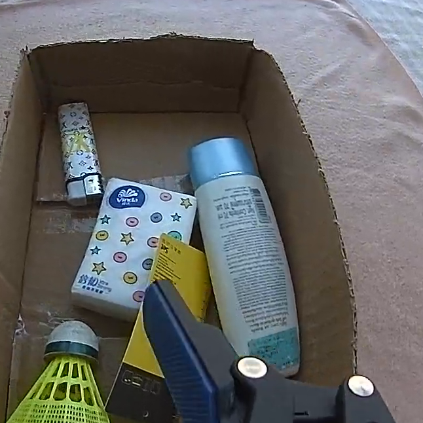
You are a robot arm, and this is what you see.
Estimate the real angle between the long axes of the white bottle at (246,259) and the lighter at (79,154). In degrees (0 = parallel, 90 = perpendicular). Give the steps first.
Ends: lower (273,381); upper (207,139)
Axis, upper to lower (right, down, forward): [0.28, 0.88, -0.38]
Other ends: upper (73,102); lower (85,205)
Other axis, lower to upper: [-0.25, -0.86, 0.44]
Result: 4°.
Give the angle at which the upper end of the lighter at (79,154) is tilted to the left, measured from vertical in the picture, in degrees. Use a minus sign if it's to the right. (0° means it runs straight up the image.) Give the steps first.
Ends: upper (73,102); lower (85,205)
Result: 7
